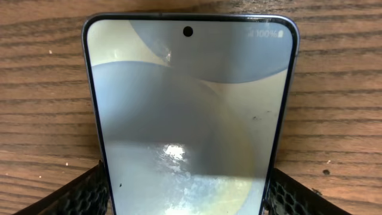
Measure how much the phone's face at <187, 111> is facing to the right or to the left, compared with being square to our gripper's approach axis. 2 degrees to the left
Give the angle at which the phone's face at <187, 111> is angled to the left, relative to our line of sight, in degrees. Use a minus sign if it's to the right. 4
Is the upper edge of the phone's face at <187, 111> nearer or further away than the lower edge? Nearer
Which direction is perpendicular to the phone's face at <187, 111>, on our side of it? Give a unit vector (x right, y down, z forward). x=-0.04, y=0.31, z=-0.95
